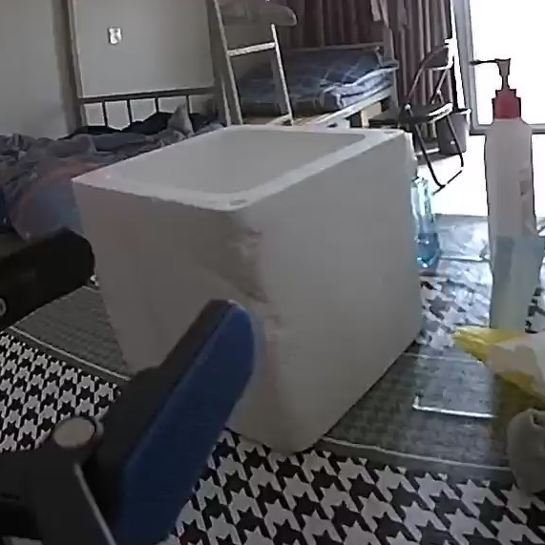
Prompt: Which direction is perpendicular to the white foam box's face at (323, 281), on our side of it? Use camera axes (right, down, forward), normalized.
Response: [0.74, 0.15, -0.66]

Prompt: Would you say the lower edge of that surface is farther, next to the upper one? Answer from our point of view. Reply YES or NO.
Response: YES

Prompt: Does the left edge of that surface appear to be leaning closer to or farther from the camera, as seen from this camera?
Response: Closer

